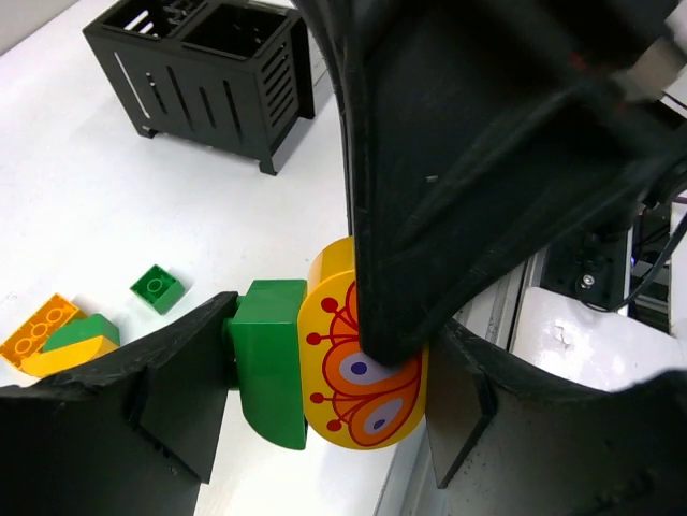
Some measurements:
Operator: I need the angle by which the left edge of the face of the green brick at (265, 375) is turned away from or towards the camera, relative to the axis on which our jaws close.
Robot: away from the camera by 9 degrees
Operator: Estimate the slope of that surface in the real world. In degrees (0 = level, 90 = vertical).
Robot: 45 degrees
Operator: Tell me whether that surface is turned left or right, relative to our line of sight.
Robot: left
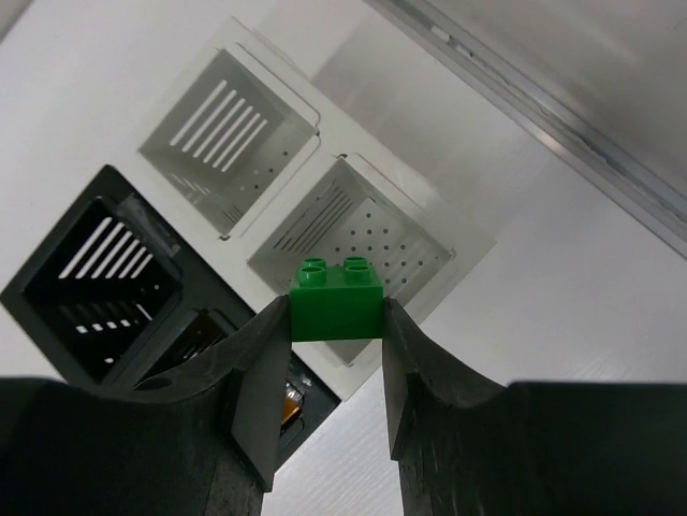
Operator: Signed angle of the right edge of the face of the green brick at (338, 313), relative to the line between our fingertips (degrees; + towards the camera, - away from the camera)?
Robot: -2
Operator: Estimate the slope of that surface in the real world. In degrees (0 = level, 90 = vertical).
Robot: 18 degrees
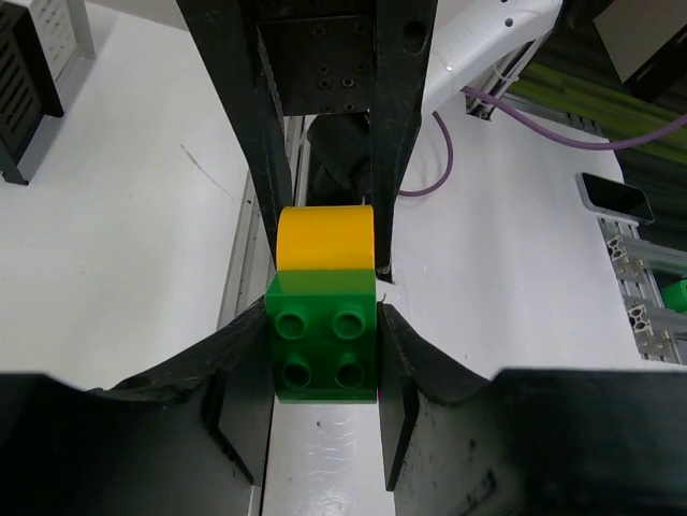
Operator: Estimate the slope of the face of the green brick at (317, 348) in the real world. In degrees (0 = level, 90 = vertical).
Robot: 48 degrees
